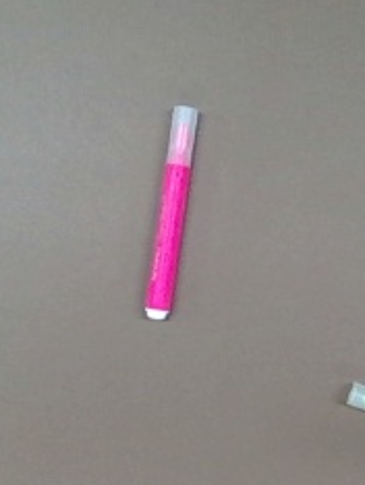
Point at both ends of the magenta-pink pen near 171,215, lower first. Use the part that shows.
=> 157,319 and 186,106
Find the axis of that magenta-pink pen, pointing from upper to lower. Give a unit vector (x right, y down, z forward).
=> [-0.14, 0.99, -0.05]
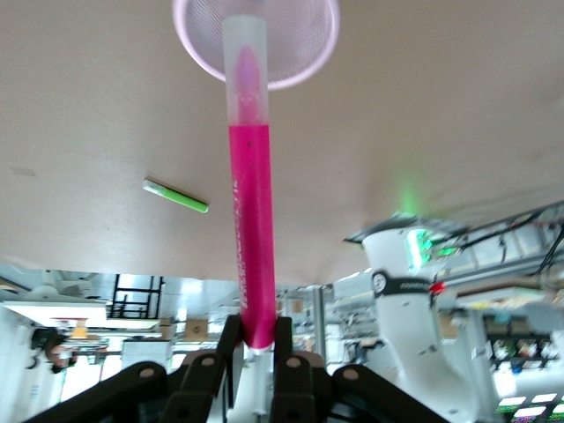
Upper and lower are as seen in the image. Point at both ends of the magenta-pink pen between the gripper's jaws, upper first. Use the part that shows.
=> 240,15 and 261,350
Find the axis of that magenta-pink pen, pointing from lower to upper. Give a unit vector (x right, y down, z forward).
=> [-0.04, -0.97, -0.26]
